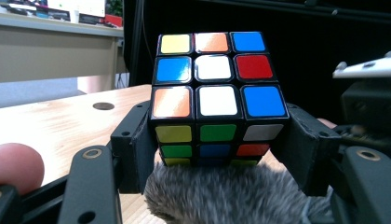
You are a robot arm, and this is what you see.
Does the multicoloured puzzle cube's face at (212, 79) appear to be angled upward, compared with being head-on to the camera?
Yes

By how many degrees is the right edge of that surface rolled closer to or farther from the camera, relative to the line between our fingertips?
2 deg closer to the camera

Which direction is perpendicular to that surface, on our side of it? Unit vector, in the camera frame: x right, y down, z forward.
(-0.03, -0.49, -0.87)

